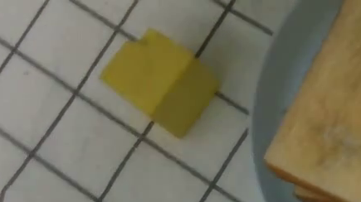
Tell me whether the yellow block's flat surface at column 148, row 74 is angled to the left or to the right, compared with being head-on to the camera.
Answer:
To the left.
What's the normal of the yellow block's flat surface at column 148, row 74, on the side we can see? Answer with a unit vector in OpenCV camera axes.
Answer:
[-0.42, -0.35, -0.84]
